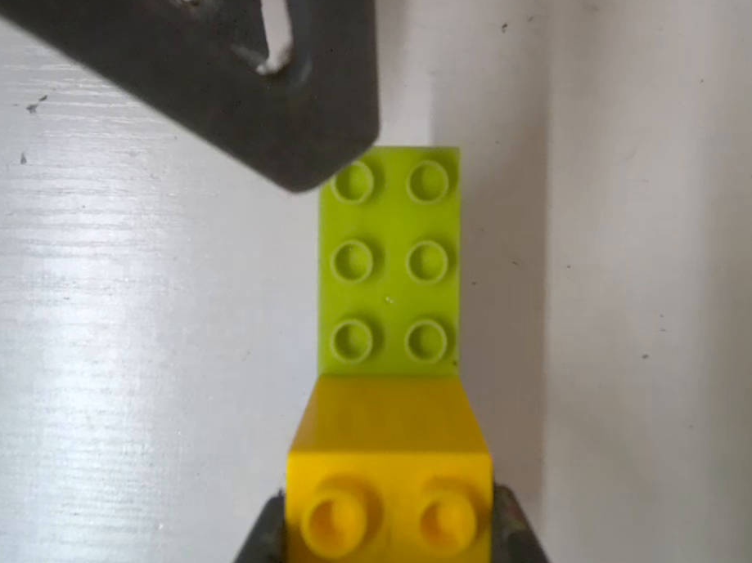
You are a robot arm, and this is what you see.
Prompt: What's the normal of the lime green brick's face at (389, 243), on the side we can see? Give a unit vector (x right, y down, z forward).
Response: x=0.11, y=0.05, z=-0.99

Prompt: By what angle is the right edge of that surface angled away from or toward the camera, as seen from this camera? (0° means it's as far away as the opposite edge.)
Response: 8 deg away from the camera

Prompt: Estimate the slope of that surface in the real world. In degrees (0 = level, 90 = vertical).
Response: 4 deg

